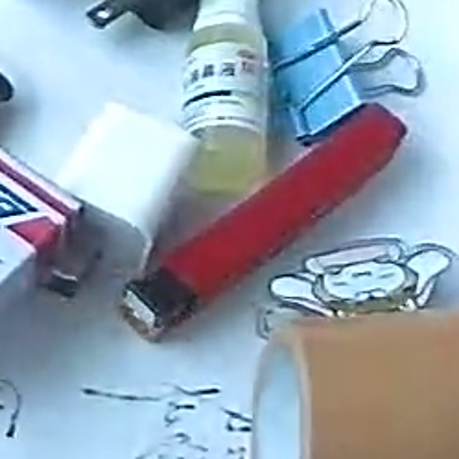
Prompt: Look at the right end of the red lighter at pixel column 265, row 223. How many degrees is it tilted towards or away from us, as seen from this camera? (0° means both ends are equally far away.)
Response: Away by 27 degrees

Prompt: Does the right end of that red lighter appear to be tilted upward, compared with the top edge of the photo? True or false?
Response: True

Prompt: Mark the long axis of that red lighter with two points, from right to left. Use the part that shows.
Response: column 397, row 115 and column 127, row 322

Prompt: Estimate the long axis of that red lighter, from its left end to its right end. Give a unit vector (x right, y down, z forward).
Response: (0.70, -0.57, 0.43)

